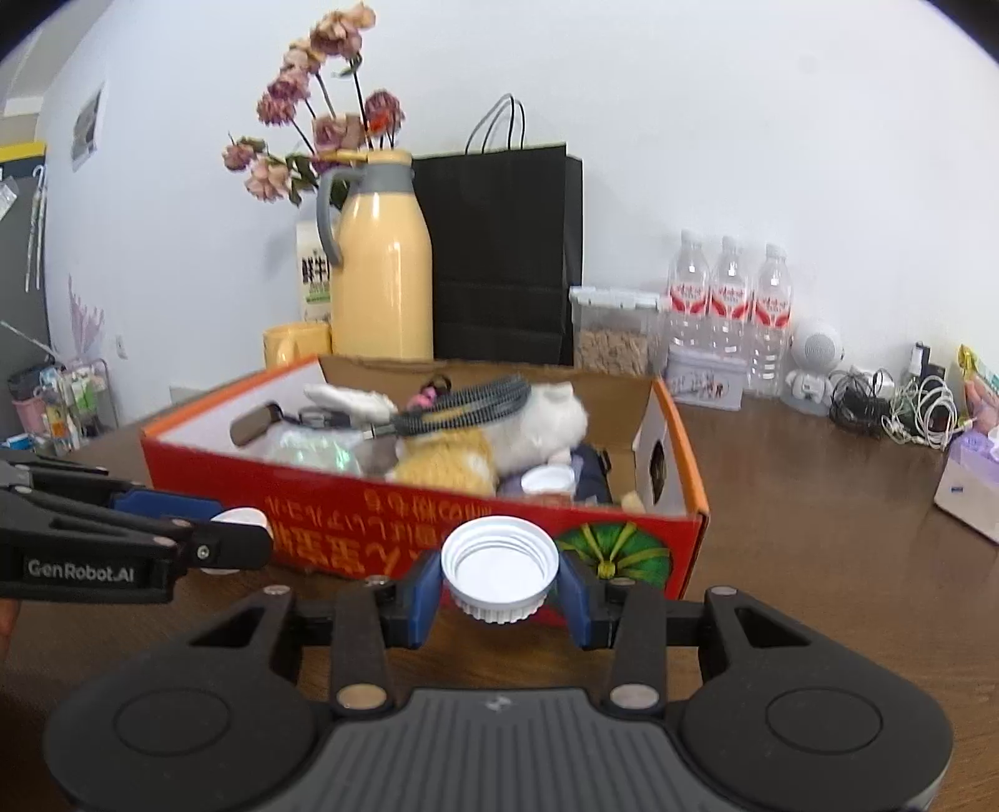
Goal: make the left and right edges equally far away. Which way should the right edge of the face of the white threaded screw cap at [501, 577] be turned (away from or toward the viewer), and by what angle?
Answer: Turn it 2 degrees away from the viewer.
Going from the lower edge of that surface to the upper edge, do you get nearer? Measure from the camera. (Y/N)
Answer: N
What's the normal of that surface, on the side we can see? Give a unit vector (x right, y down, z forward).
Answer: [-0.03, -0.87, -0.48]
